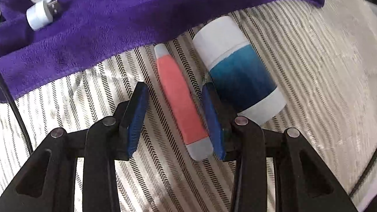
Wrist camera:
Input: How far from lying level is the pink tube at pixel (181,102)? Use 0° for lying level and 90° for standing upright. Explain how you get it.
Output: Ends: lower (205,159); upper (157,44)
Axis, upper to lower (right, down, forward): x=0.38, y=0.92, z=-0.10
Up: x=0.14, y=-0.09, z=-0.99
Result: 4°
